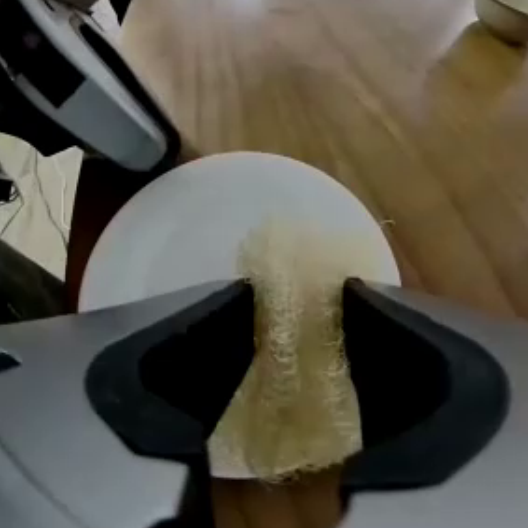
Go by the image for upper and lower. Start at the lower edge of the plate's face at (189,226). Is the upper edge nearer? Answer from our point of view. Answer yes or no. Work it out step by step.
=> Normal (right, down, forward): (-0.04, -0.18, -0.98)
Result: No
